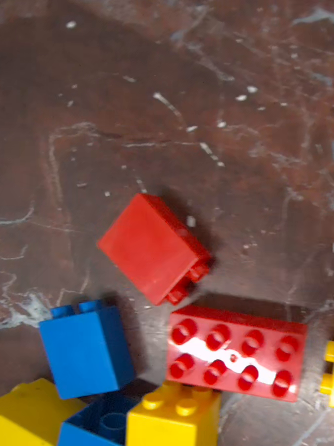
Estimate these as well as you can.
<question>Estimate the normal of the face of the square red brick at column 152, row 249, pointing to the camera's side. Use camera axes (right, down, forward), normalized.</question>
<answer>x=-0.48, y=0.00, z=-0.88</answer>
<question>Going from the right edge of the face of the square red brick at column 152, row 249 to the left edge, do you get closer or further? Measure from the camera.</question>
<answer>Further.</answer>
